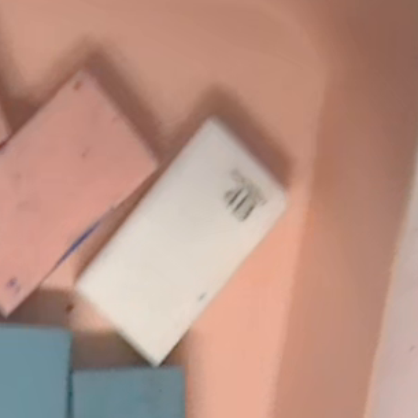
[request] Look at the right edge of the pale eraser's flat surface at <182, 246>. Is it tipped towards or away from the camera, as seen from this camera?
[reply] Away
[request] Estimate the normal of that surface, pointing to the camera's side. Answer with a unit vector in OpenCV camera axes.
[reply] (0.19, -0.02, -0.98)
